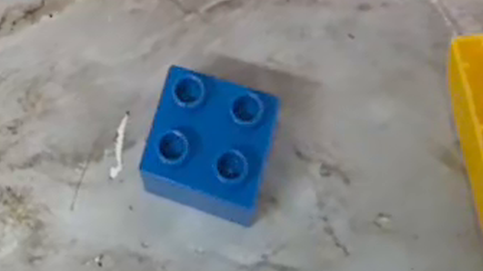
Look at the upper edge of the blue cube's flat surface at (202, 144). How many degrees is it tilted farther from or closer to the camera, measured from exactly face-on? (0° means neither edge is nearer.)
Farther by 20°
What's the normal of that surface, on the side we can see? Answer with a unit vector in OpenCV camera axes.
[0.03, -0.34, -0.94]
